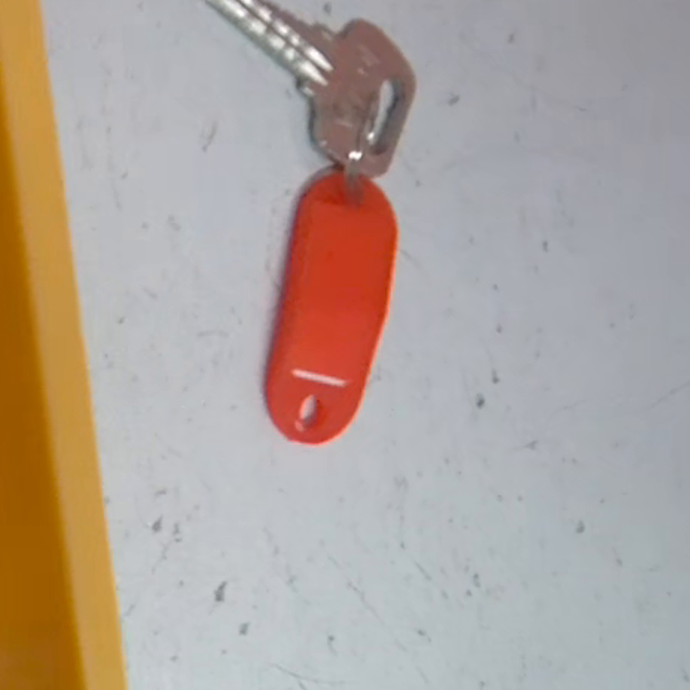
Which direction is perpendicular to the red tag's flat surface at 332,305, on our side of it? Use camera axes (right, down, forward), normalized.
[0.69, 0.00, -0.72]
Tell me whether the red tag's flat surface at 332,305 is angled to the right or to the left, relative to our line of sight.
Right.
